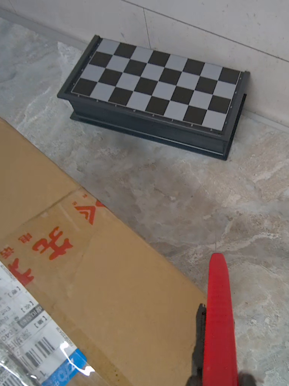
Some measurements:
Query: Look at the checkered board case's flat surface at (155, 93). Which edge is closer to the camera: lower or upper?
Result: Lower
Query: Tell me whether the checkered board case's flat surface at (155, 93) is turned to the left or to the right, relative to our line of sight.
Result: Left
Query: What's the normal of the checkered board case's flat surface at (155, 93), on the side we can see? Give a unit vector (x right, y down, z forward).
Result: (-0.22, -0.51, -0.83)
